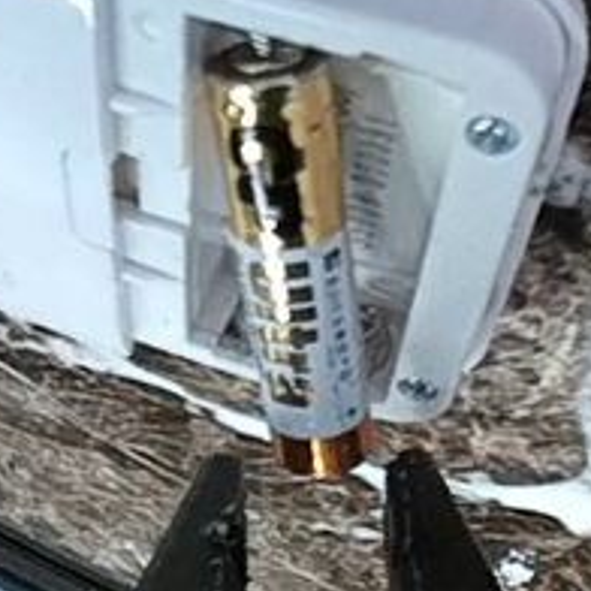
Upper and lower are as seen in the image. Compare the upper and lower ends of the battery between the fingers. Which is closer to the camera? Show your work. Ends: upper (269, 37); lower (321, 477)
Axis, lower to upper (right, down, forward): [-0.09, -0.77, -0.63]
Result: The upper end
